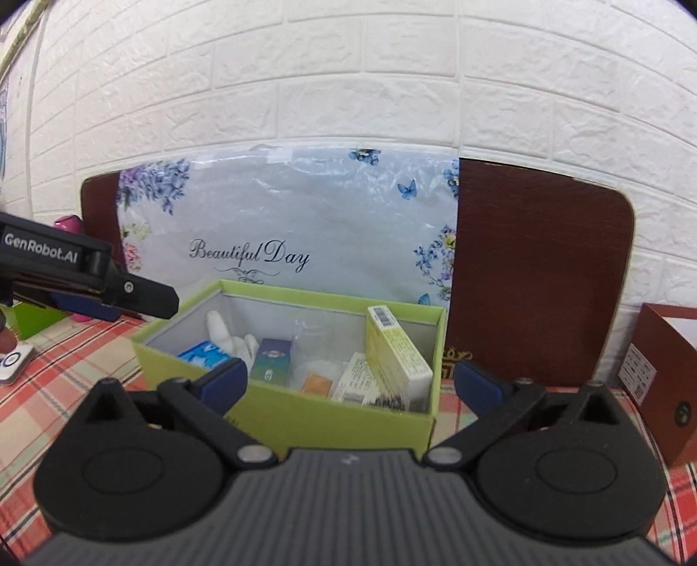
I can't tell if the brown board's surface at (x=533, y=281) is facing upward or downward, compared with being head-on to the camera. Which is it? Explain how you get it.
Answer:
Normal (right, down, forward): x=-0.26, y=0.31, z=-0.91
Result: down
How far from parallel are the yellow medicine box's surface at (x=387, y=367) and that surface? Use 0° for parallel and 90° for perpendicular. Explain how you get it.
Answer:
Normal (right, down, forward): x=-0.98, y=0.08, z=-0.20
Other normal: x=-0.26, y=0.31, z=-0.91
Result: 63 deg
